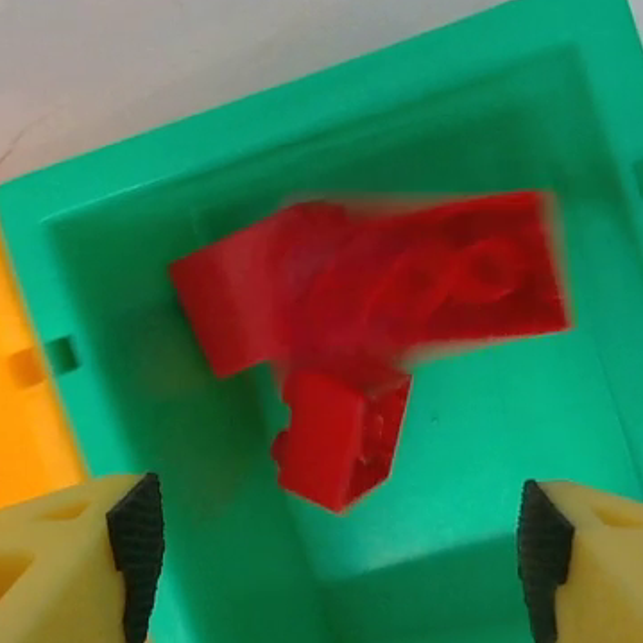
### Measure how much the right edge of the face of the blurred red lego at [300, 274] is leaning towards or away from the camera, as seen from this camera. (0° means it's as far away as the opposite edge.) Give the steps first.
Normal (right, down, forward): x=-0.28, y=0.22, z=-0.94
Result: 18° towards

